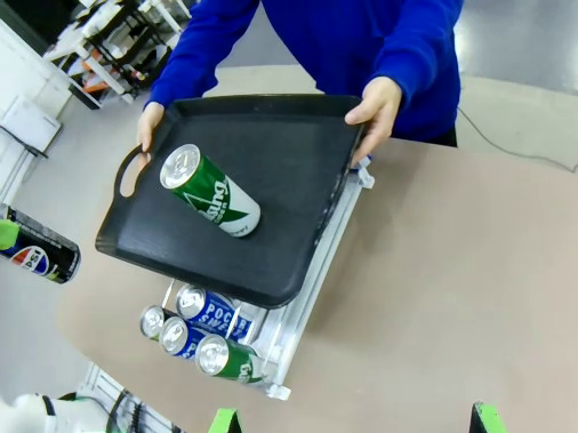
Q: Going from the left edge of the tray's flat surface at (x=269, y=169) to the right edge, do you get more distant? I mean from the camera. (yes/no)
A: no
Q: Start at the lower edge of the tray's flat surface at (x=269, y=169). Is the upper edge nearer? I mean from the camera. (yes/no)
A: no
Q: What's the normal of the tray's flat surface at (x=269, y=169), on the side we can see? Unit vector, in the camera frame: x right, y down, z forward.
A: (-0.46, -0.43, -0.78)
